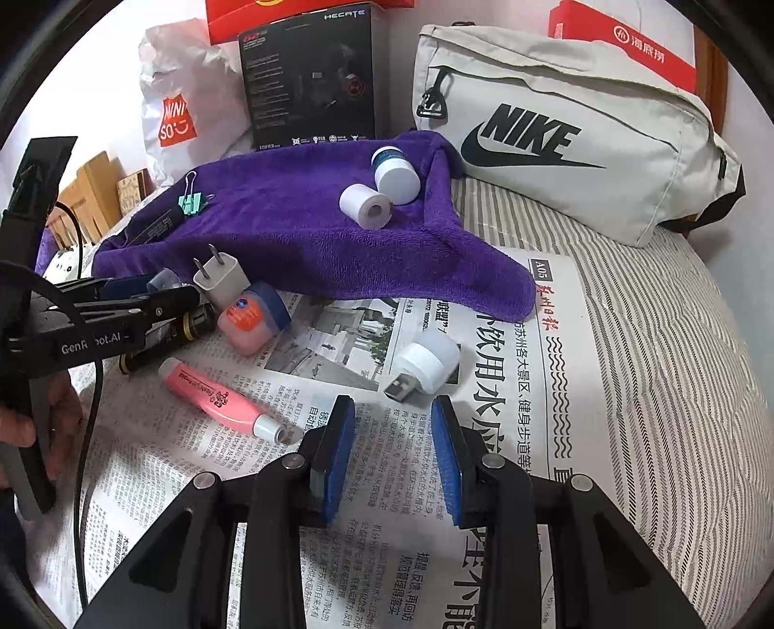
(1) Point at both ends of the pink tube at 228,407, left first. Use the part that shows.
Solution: 160,365 and 299,442
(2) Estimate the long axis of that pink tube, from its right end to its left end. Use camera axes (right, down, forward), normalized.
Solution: [-0.94, -0.25, 0.23]
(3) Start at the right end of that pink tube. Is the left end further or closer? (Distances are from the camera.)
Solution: Further
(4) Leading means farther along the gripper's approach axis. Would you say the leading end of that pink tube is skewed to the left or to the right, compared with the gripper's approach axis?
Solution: To the left
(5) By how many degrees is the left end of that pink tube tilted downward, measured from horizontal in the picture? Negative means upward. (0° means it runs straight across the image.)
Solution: -29
